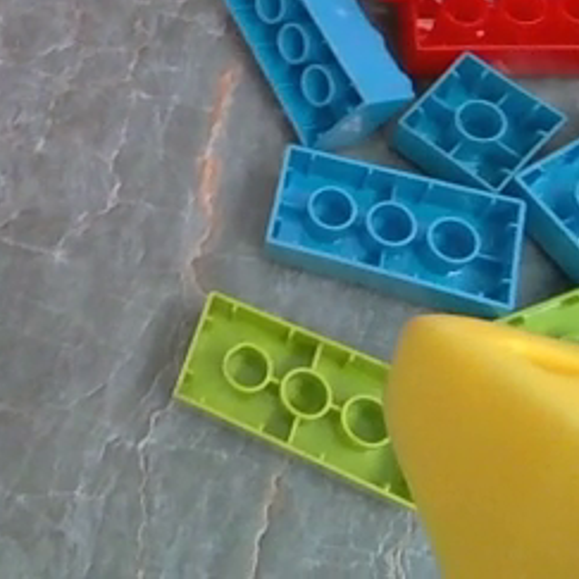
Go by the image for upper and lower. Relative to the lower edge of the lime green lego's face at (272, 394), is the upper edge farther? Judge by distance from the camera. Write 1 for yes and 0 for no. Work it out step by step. Normal (right, down, forward): x=0.13, y=-0.28, z=-0.95
Result: 1
